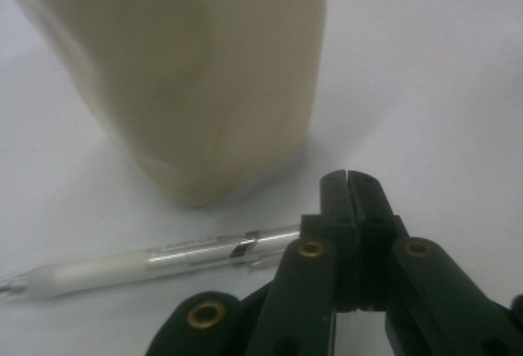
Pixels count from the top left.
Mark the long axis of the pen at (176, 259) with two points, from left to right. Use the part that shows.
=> (0, 289) and (300, 239)
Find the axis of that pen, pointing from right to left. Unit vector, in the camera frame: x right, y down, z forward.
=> (-0.99, 0.12, -0.06)
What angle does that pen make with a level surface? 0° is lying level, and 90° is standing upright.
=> 0 degrees
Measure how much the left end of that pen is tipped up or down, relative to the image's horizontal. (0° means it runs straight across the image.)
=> 10 degrees down
